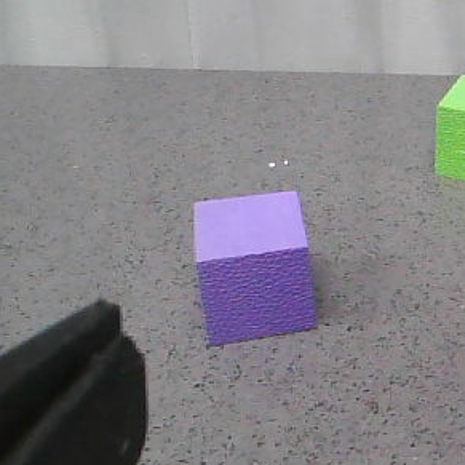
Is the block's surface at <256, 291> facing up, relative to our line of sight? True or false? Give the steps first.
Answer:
Normal (right, down, forward): [0.06, 0.56, -0.83]
Result: false
